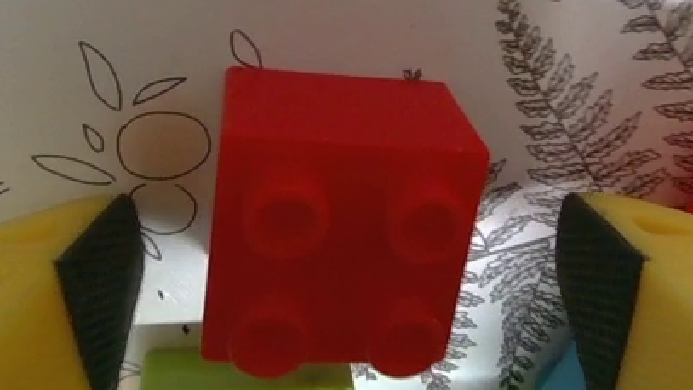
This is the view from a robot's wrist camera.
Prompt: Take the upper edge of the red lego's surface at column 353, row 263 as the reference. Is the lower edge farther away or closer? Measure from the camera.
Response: Farther away.

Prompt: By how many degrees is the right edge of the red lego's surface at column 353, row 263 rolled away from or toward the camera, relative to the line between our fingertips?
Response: Away by 8 deg.

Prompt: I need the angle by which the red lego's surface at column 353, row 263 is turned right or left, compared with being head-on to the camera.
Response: Right by 11 deg.

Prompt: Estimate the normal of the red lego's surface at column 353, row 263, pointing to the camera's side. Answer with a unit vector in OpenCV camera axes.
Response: x=0.15, y=0.50, z=-0.85

